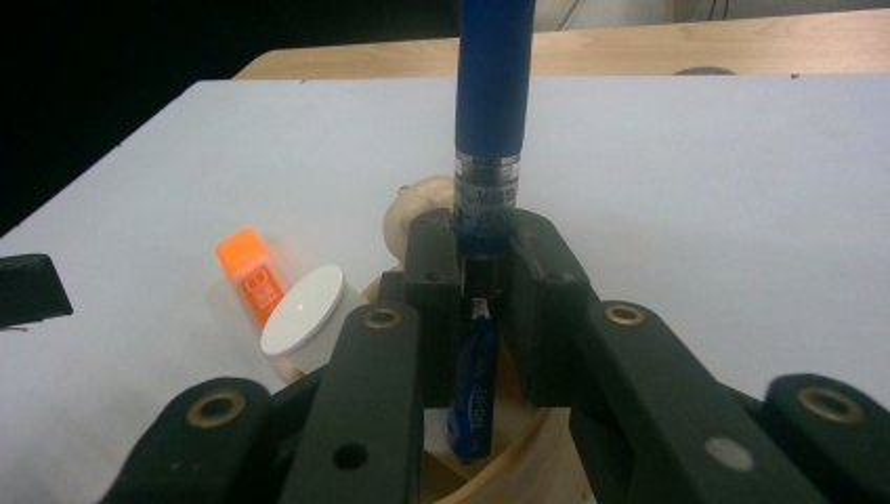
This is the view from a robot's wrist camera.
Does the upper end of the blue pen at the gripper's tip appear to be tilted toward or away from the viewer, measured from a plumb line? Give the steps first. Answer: Ends: upper (499, 0); lower (470, 463)
Axis, lower to upper (right, down, forward): x=0.02, y=-0.89, z=-0.45
Up: x=-0.31, y=-0.64, z=-0.71
Result: away
